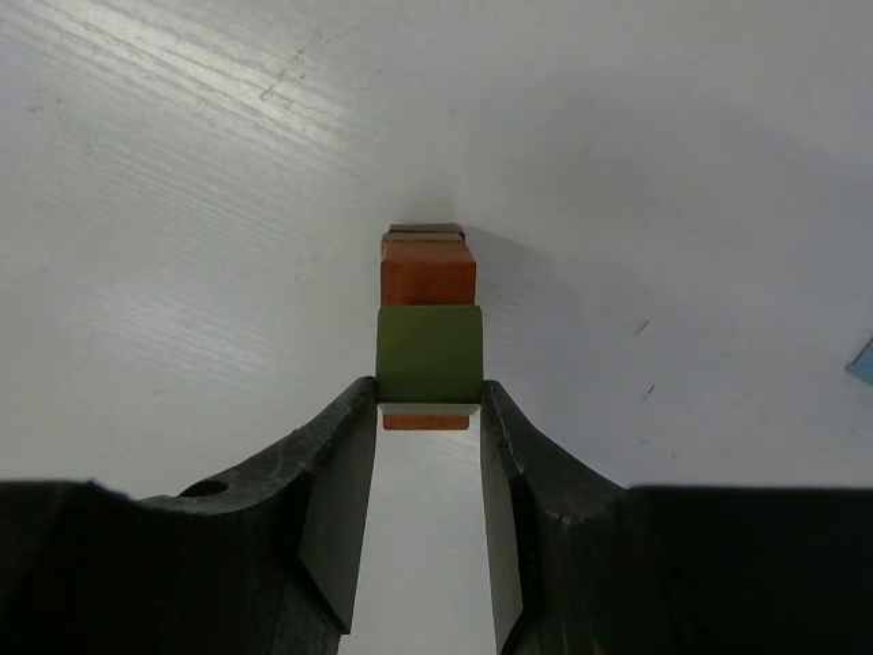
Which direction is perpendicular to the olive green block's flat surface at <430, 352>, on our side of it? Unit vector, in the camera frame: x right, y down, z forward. [0.02, -0.25, -0.97]
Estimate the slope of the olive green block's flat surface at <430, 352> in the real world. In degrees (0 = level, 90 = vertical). 35 degrees
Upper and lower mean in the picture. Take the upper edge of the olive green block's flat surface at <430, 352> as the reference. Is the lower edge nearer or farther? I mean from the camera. Nearer
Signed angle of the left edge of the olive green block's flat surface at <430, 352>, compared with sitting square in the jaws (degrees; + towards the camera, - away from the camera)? 3
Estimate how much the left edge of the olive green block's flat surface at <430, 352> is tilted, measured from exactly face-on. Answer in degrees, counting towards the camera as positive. 1
